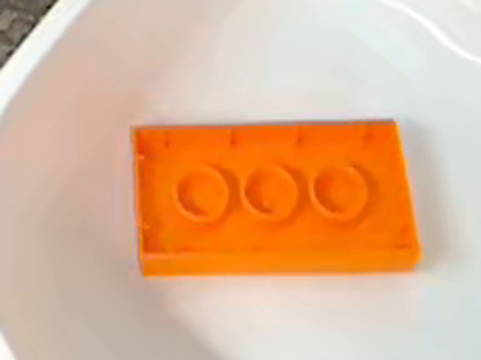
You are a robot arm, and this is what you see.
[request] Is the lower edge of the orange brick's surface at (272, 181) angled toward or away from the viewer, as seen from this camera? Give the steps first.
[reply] Normal (right, down, forward): x=0.08, y=-0.37, z=-0.92
Result: Toward
